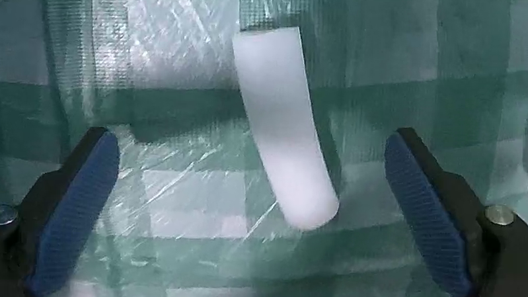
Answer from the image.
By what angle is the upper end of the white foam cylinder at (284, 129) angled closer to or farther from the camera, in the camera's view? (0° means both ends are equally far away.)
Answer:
24 deg closer
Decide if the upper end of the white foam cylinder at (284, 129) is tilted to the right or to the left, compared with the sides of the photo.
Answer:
left
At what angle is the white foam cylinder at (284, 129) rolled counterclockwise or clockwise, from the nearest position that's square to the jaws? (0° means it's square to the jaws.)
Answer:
15 deg CCW
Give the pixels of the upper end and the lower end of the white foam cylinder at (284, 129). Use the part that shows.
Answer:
(257, 26) and (310, 230)
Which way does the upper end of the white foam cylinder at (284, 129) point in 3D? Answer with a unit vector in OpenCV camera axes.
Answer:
(-0.24, -0.88, -0.41)
